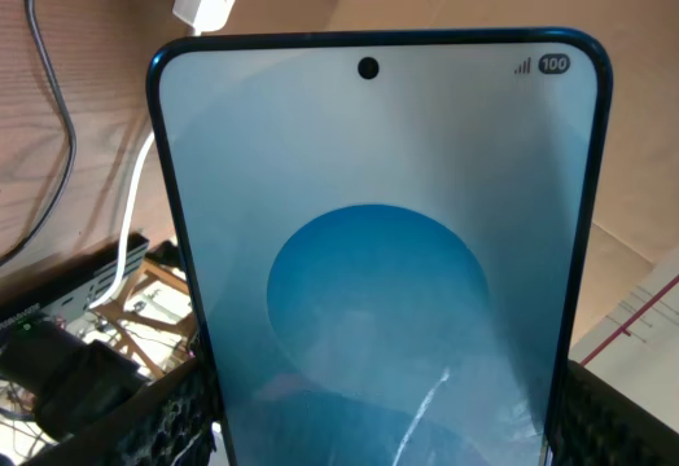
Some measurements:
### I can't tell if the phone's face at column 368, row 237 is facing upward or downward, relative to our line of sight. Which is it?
Downward.

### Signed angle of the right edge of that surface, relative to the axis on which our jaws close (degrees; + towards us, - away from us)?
2

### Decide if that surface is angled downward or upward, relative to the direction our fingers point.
Upward.

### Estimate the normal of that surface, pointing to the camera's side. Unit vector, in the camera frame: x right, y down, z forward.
x=-0.15, y=0.31, z=-0.94

